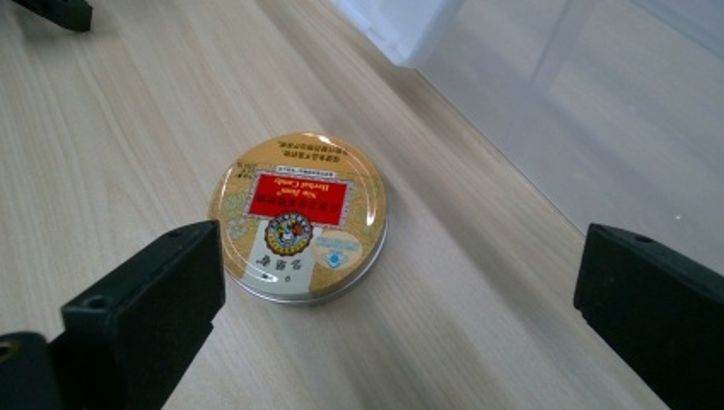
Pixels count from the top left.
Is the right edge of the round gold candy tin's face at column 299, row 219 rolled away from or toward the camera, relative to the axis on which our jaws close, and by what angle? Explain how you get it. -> Normal (right, down, forward): x=-0.05, y=-0.44, z=-0.90
Line between the fingertips: x=1.00, y=0.01, z=0.01
Result: Toward by 3 degrees.
